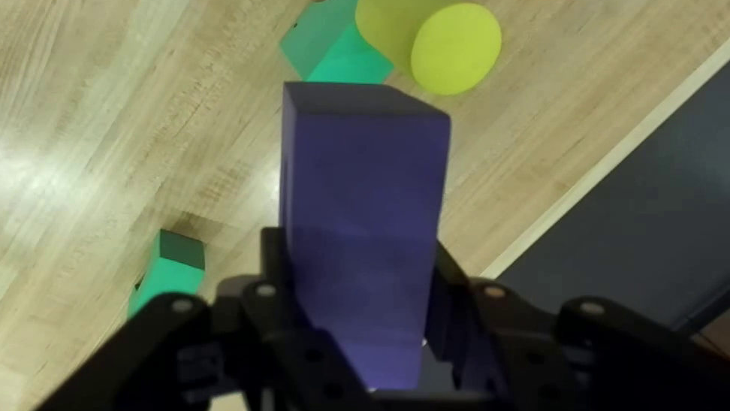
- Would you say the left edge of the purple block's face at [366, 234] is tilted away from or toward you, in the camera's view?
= Toward.
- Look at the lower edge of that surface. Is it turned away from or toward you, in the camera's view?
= Away.
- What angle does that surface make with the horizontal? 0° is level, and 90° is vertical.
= 16 degrees.
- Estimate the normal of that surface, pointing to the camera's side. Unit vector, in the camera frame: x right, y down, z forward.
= x=0.19, y=0.31, z=-0.93
